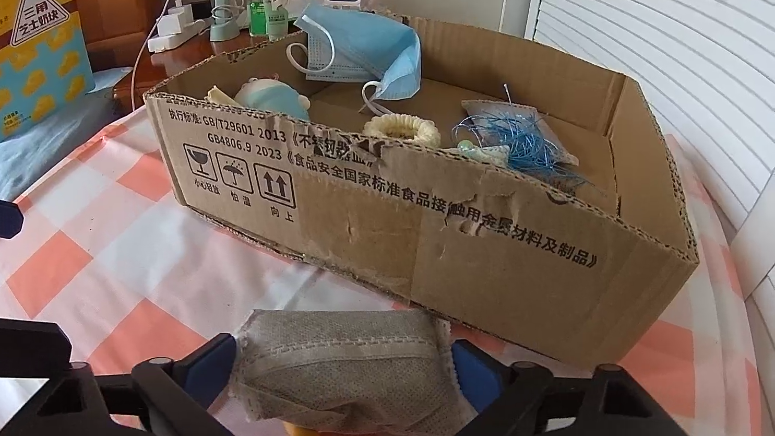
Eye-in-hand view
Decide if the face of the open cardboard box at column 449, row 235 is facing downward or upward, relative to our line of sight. downward
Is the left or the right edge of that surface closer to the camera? the right edge
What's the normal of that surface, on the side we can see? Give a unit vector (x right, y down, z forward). (-0.43, 0.57, -0.70)
